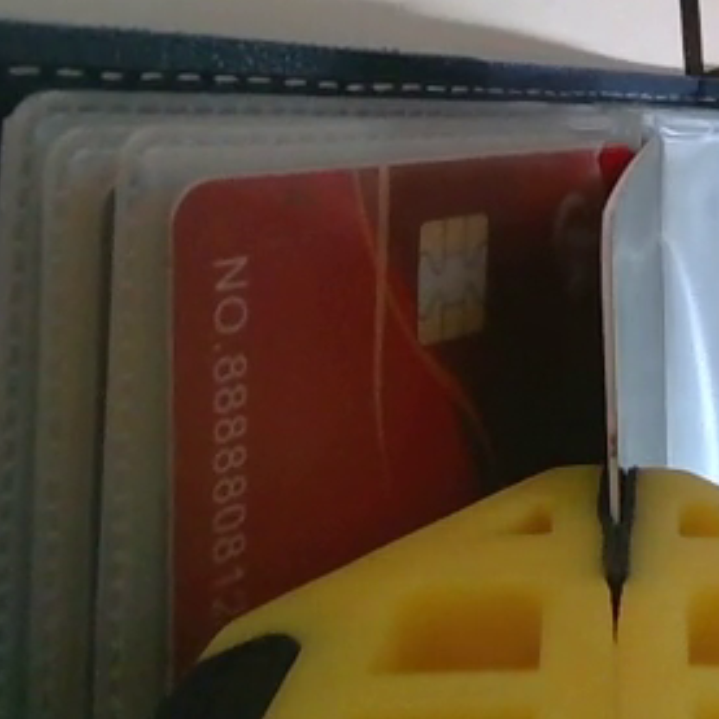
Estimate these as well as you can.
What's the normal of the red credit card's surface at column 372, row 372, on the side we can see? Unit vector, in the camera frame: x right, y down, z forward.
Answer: x=0.59, y=0.22, z=-0.78
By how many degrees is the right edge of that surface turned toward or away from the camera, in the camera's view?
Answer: 38° away.
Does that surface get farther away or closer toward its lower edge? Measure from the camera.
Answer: Farther away.
